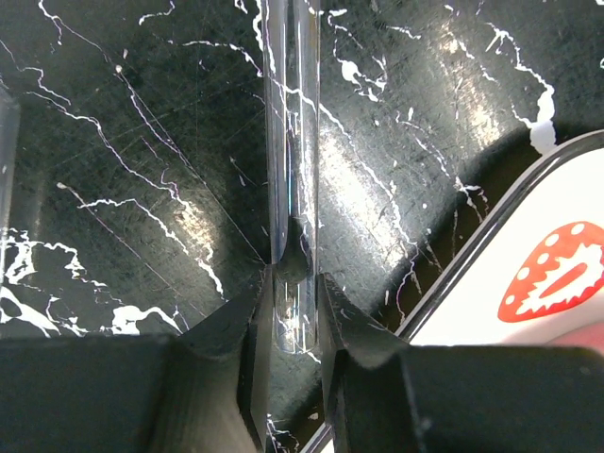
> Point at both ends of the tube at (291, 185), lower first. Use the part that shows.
(294, 353) and (289, 0)
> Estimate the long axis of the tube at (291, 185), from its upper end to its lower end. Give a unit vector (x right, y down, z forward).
[0.01, 0.97, 0.25]
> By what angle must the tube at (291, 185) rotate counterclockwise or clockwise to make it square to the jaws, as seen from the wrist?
turn it 1° CW
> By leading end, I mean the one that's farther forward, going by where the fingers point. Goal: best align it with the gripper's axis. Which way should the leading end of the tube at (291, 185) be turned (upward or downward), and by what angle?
turn it 56° down
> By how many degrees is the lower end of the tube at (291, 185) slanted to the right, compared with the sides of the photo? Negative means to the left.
1
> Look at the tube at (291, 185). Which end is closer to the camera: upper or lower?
upper
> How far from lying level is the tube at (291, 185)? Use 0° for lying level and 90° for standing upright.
5°
